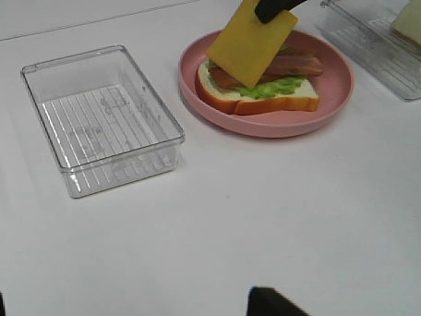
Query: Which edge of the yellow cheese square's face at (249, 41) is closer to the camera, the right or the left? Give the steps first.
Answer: Normal (right, down, forward): [-0.49, 0.25, -0.84]
Result: right
